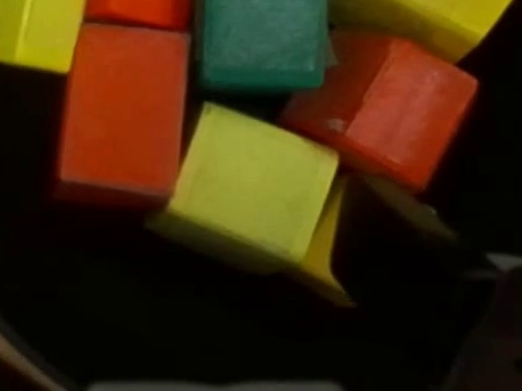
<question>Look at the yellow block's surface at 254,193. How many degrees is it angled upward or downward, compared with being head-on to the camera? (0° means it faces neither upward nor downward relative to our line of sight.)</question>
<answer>down by 1°</answer>
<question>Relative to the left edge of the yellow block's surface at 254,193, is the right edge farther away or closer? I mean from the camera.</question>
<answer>farther away</answer>
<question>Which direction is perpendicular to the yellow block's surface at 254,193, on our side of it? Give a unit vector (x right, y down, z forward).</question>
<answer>x=0.27, y=0.02, z=-0.96</answer>
